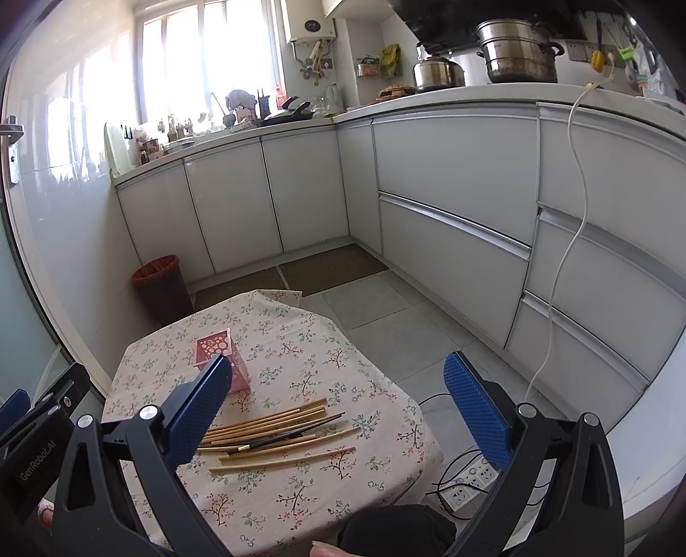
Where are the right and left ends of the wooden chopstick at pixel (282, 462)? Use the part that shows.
(355, 447) and (208, 468)
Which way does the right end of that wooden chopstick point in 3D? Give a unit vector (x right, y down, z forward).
[0.97, -0.20, 0.16]
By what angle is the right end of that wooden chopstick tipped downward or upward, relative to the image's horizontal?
Up by 8°.
